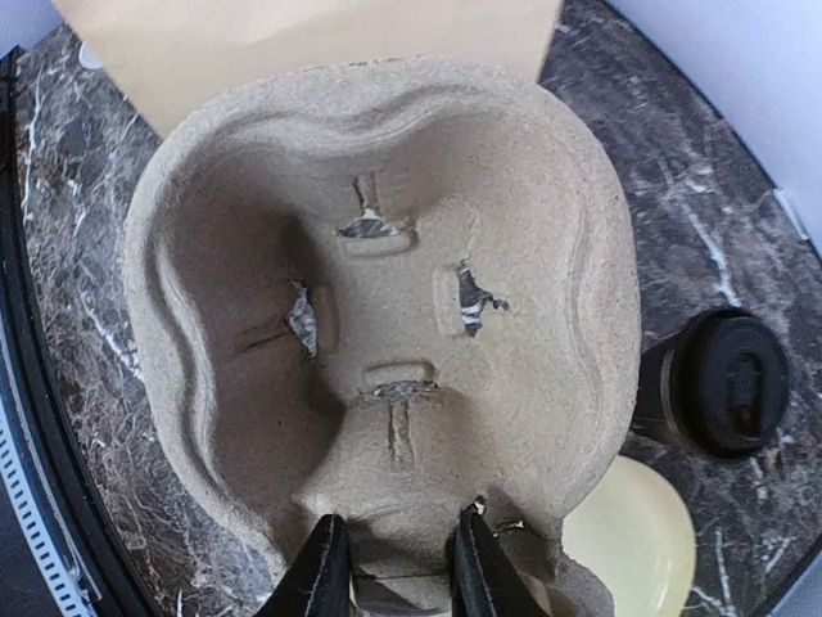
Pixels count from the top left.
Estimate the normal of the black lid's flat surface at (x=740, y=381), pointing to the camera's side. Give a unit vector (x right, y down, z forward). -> [-0.04, -0.23, -0.97]
